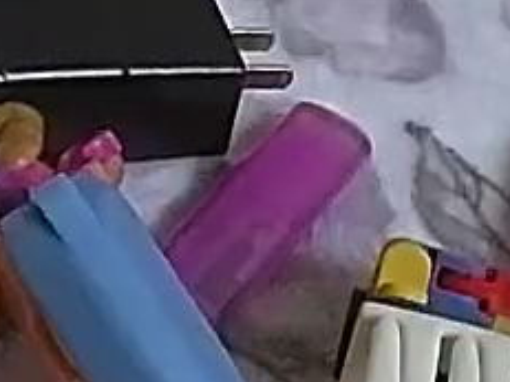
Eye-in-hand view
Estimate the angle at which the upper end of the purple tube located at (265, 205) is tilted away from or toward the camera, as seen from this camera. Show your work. Ends: upper (346, 117); lower (184, 294)
Axis, lower to upper (right, down, forward): x=0.51, y=-0.56, z=0.66
Result: away from the camera by 41°
